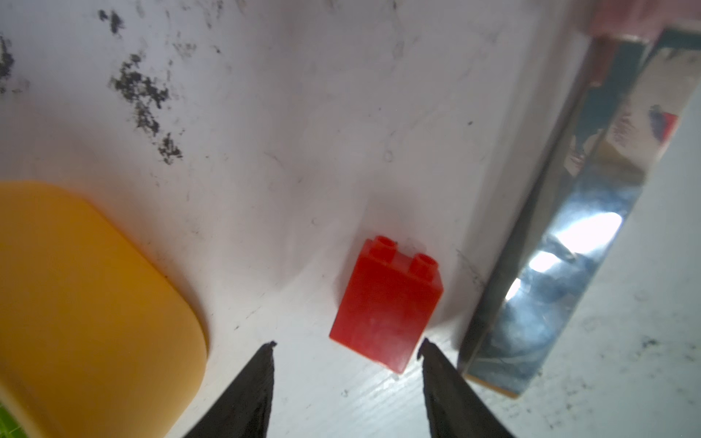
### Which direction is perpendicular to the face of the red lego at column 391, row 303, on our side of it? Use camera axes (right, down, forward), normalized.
(-0.24, 0.25, -0.94)

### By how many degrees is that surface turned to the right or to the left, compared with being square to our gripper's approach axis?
15° left

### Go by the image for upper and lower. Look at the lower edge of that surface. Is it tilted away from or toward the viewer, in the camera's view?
away

